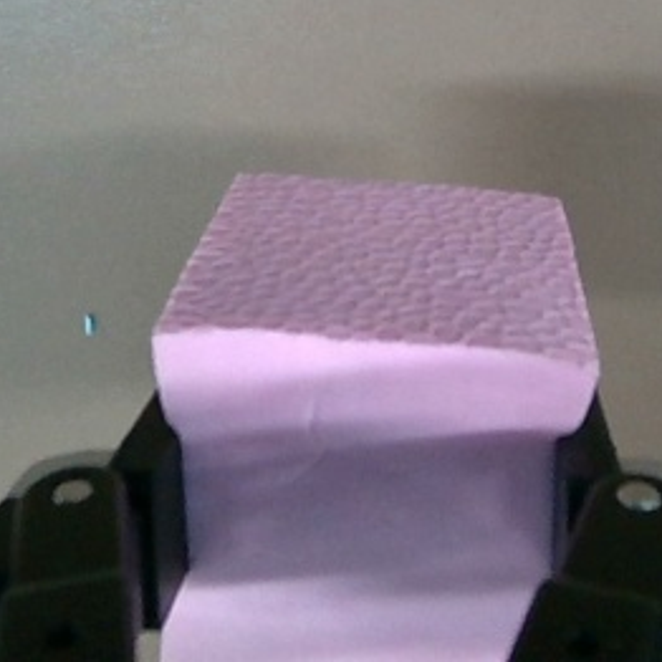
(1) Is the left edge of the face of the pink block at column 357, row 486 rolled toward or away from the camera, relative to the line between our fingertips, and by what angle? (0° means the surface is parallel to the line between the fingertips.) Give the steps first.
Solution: Normal (right, down, forward): x=-0.09, y=0.48, z=-0.87
Line between the fingertips: x=0.99, y=0.00, z=-0.12
Result: toward by 1°
